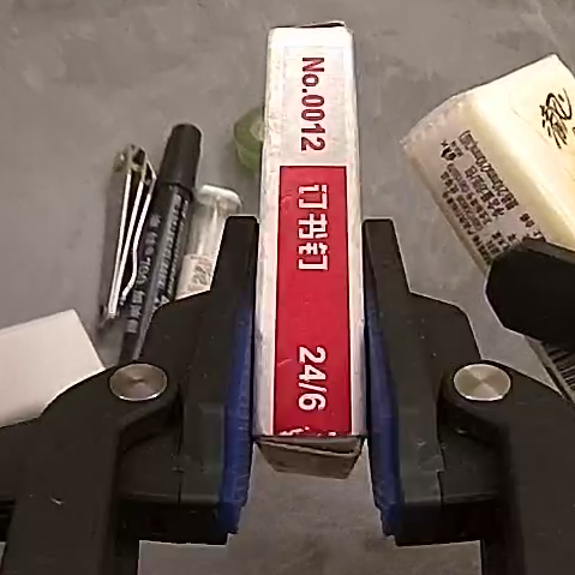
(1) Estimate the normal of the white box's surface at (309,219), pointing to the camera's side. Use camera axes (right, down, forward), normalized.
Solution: [-0.01, -0.37, -0.93]
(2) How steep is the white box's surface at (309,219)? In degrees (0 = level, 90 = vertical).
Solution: 21°
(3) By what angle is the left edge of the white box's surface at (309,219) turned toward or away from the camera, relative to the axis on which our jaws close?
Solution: 0°
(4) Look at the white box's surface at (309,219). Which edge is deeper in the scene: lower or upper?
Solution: upper
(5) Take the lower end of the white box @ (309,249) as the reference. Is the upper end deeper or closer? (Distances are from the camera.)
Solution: deeper
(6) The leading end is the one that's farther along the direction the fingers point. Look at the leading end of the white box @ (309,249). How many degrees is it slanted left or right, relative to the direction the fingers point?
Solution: right by 1°
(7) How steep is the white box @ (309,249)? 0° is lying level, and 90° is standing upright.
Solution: 11°
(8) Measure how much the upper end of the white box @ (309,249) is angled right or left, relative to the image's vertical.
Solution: right by 1°
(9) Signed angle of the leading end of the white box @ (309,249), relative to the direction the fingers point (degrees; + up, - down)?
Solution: 35
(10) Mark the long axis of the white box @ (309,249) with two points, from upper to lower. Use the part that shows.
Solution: (312,24) and (305,472)
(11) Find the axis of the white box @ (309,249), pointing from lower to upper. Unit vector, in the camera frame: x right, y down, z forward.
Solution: [0.03, -0.93, 0.36]
